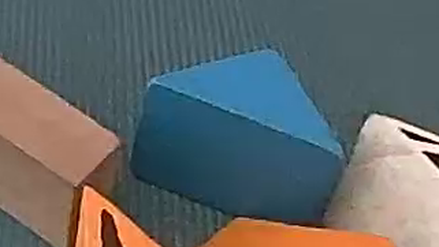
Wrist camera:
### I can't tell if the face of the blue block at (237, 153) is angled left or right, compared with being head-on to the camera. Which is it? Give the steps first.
Normal (right, down, forward): x=-0.27, y=0.69, z=-0.67
Result: Left.

